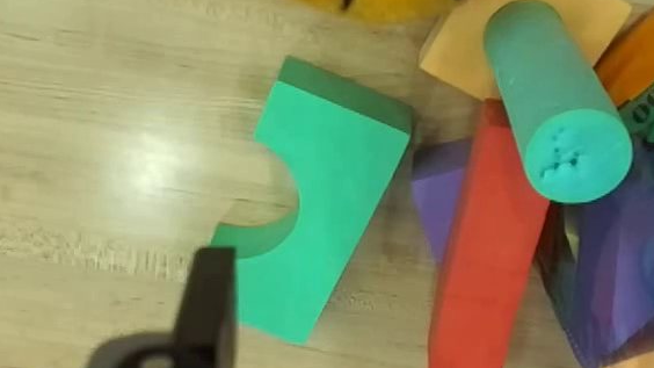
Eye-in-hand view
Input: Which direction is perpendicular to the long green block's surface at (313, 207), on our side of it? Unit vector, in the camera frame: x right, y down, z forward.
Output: (-0.08, 0.43, -0.90)
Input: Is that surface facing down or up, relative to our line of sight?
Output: Down.
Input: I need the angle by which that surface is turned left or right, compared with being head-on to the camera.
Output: Left by 6°.
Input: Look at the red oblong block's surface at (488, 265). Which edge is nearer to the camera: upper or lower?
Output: Upper.
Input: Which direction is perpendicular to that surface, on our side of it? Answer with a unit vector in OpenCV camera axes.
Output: (-0.16, 0.43, -0.89)
